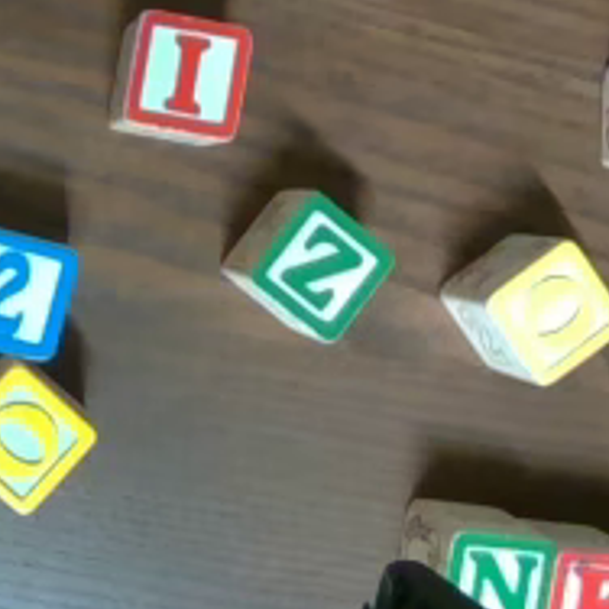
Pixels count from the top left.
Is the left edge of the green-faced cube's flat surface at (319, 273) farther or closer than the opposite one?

closer

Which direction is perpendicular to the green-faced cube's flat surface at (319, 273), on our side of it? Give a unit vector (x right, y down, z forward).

x=0.28, y=0.11, z=-0.95

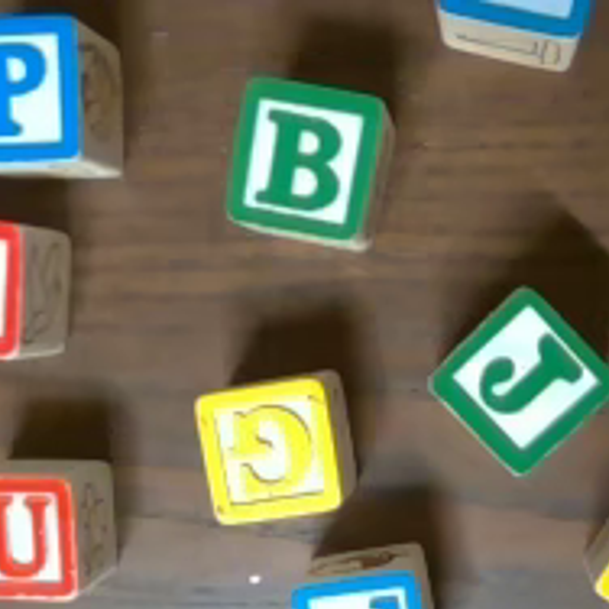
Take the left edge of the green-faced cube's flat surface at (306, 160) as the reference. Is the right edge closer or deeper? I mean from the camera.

closer

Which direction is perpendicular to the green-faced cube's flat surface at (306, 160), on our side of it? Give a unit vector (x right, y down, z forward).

x=-0.17, y=0.01, z=-0.98

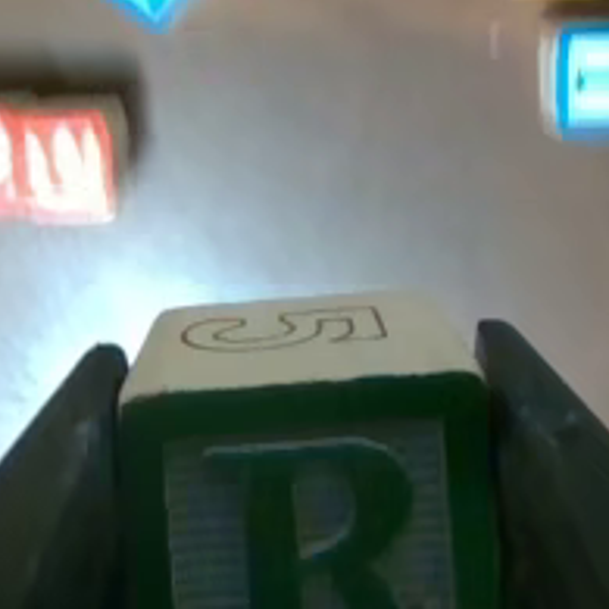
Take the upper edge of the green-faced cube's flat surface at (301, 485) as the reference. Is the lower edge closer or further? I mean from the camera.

further

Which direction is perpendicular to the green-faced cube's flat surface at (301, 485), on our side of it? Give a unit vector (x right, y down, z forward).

x=0.02, y=0.18, z=-0.98

